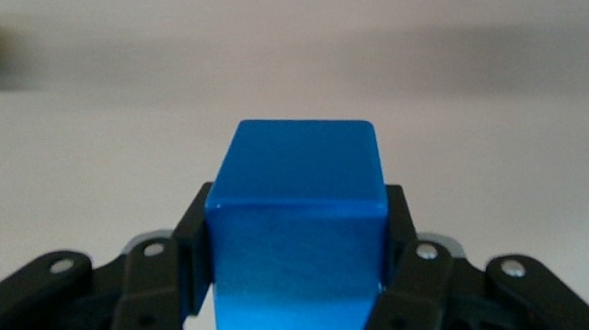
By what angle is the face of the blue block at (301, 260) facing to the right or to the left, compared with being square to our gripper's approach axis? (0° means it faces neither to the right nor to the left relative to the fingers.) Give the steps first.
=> Normal (right, down, forward): (-0.09, 0.49, -0.87)
Fingers: (0.08, -0.37, 0.93)
Result: 1° to the left.
